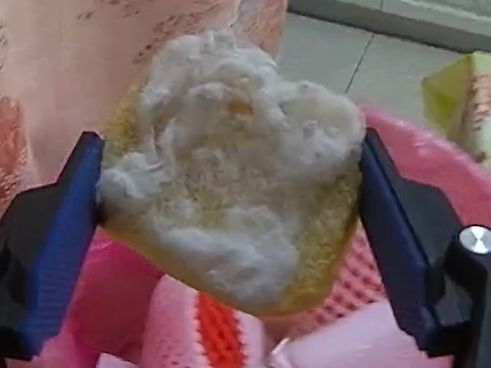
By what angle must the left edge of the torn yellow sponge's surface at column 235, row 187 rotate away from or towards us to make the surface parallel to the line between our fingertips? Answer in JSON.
{"turn": "towards", "degrees": 1}
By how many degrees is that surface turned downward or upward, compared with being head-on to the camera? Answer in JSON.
{"direction": "up", "degrees": 7}
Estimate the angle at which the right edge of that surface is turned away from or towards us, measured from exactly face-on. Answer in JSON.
{"direction": "none", "degrees": 0}
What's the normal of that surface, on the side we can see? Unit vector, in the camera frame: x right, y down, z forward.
[0.03, -0.13, -0.99]
